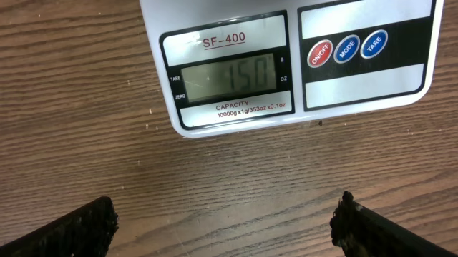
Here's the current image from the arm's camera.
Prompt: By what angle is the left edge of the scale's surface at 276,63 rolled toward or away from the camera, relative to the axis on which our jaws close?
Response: 1 degree away

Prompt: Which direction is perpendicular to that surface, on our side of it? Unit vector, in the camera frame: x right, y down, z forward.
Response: (-0.02, 0.35, -0.94)

